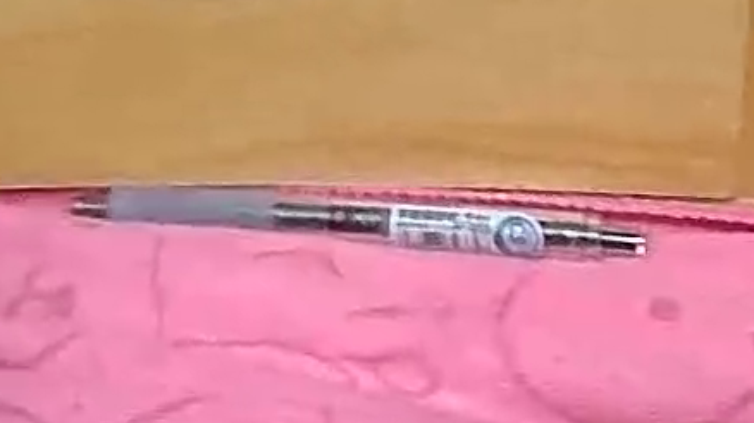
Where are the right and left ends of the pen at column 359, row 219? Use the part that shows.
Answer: column 644, row 247 and column 73, row 199
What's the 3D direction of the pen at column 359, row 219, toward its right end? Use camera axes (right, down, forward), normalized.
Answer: x=0.95, y=0.08, z=-0.30
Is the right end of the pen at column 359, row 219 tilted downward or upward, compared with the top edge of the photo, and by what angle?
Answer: 5° downward
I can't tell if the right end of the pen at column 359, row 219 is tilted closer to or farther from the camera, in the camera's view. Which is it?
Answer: closer to the camera
